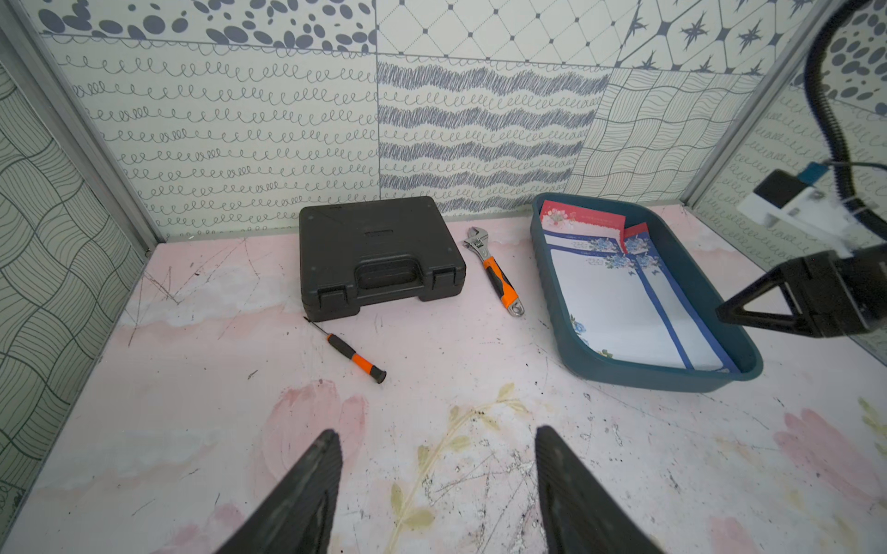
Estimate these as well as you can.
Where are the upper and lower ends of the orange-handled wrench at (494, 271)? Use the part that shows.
(470, 227) and (519, 316)
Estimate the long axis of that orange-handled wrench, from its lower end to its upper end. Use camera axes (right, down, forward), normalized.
[-0.29, -0.70, 0.65]
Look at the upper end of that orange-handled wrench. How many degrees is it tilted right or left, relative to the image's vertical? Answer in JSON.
{"direction": "left", "degrees": 29}
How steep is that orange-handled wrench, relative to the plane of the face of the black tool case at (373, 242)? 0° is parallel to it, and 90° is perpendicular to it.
1°
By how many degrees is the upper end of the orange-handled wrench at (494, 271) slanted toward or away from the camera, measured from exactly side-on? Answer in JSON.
{"direction": "away", "degrees": 39}
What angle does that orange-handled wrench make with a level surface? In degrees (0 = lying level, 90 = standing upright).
1°
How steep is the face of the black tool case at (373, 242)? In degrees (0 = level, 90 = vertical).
1°
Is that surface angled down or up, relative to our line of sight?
Up
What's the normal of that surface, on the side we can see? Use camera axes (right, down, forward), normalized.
[0.12, -0.69, -0.72]
